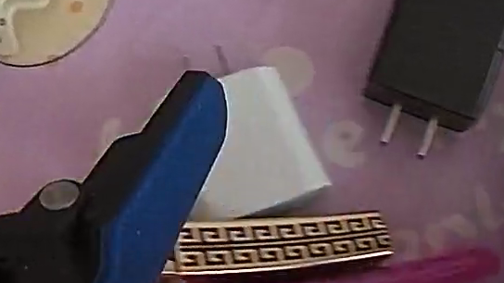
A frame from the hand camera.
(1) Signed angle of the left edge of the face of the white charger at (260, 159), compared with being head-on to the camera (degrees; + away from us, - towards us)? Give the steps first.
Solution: Normal (right, down, forward): x=0.02, y=-0.29, z=-0.96
Result: -2
